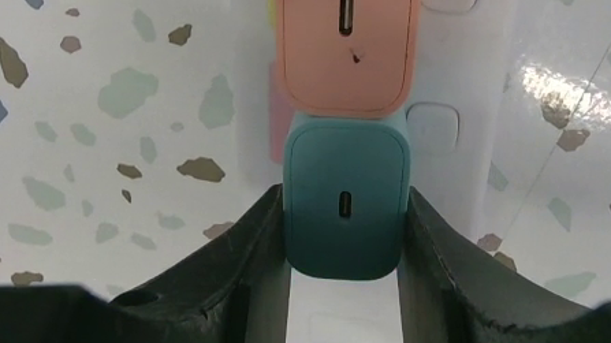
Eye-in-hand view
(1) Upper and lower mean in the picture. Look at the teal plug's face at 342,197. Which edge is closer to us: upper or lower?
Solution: upper
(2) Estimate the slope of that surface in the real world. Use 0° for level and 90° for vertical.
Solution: 5°
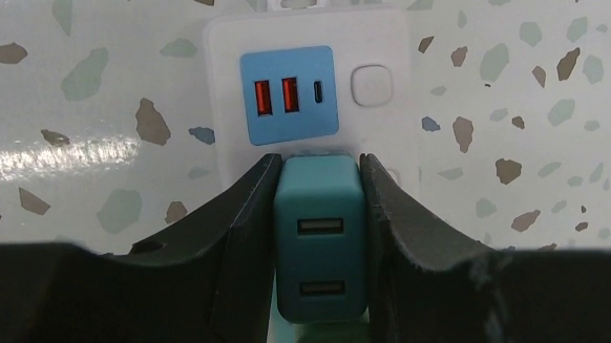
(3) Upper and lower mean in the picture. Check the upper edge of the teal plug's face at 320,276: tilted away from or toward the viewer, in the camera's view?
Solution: toward
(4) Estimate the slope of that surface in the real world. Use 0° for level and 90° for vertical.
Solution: 11°
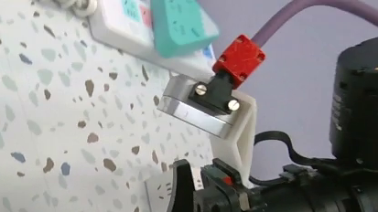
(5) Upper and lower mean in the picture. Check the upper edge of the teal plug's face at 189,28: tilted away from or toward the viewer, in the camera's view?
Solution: away
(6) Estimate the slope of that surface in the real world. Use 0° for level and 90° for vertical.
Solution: 12°
